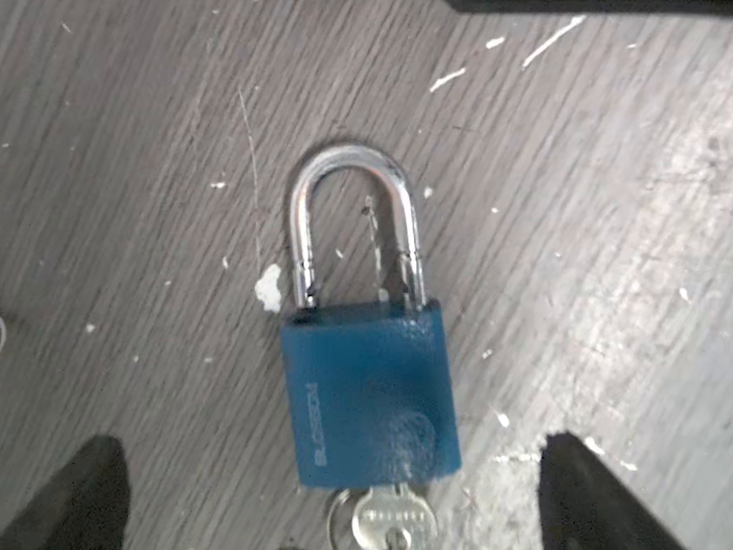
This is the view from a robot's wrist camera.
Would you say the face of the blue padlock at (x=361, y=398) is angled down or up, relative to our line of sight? Down
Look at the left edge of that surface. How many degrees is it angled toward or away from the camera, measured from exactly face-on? Away from the camera by 5°
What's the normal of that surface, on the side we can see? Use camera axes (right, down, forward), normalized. (-0.06, 0.23, -0.97)
